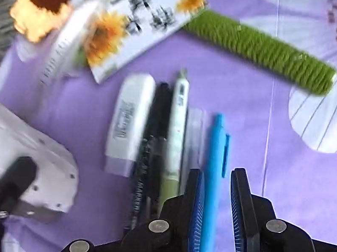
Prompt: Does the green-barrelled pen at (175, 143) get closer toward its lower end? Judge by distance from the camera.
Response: Yes.

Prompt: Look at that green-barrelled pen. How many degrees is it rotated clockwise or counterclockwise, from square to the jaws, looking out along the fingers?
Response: Clockwise by 3 degrees.

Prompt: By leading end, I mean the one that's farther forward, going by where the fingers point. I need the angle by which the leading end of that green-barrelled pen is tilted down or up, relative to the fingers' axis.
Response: Up by 50 degrees.

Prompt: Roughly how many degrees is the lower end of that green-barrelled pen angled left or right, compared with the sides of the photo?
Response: Left by 6 degrees.

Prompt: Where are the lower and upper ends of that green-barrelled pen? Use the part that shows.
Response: (169, 214) and (183, 72)

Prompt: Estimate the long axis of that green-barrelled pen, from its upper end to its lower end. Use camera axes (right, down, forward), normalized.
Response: (-0.12, 0.93, -0.36)

